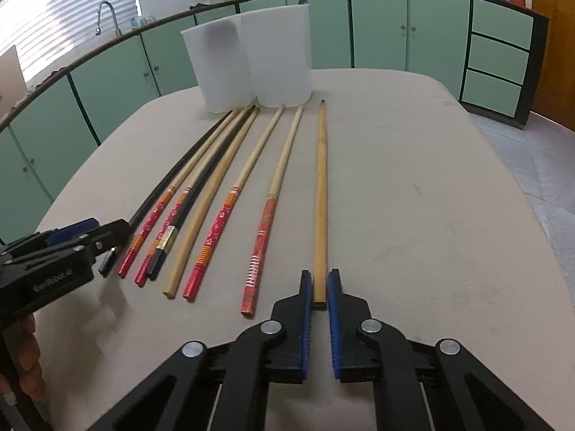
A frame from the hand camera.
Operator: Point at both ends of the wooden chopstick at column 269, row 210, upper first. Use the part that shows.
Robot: column 301, row 104 and column 244, row 317
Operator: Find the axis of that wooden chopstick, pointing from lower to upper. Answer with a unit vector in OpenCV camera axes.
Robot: (0.15, -0.74, 0.66)
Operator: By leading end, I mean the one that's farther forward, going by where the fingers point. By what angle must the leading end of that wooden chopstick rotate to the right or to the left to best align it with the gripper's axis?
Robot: Turn it to the left by 4°
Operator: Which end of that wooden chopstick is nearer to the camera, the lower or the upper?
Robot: The lower end
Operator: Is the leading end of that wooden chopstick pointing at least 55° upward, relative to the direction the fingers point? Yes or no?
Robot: No
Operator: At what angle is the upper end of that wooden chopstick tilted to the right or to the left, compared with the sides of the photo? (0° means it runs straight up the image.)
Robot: To the right by 15°
